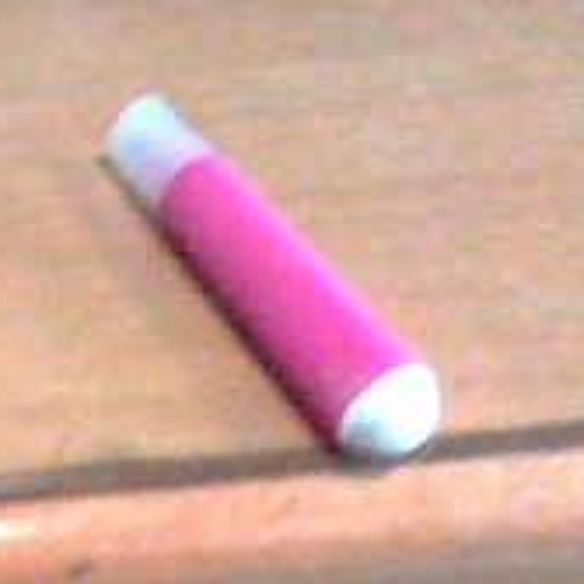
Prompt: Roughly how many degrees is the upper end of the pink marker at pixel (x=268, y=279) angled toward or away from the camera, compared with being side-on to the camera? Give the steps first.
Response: Ends: upper (x=120, y=113); lower (x=417, y=449)
Axis, lower to upper (right, down, forward): [-0.38, -0.45, 0.81]
Result: away by 56°

